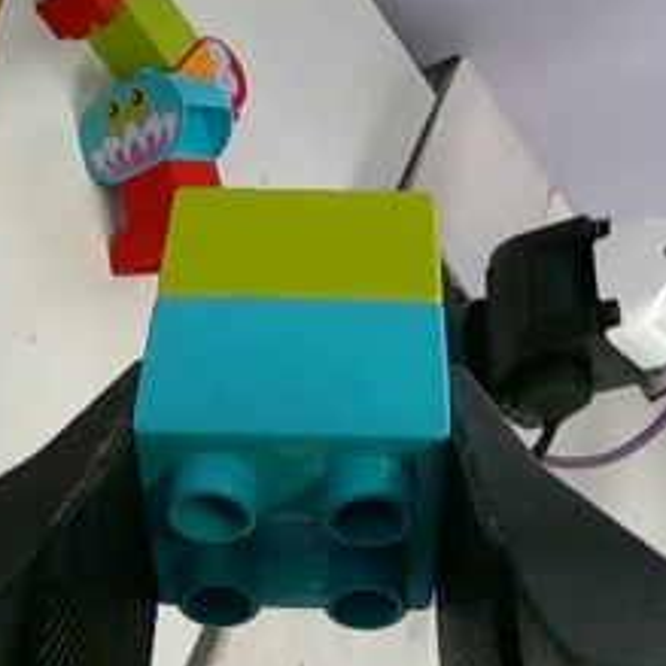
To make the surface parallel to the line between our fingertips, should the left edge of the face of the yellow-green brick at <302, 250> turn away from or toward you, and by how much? 0°.
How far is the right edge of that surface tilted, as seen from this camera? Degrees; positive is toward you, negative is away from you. 1
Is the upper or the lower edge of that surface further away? The upper edge.
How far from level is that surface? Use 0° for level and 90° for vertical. 55°.
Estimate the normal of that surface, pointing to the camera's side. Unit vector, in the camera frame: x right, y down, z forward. x=0.00, y=-0.69, z=-0.72
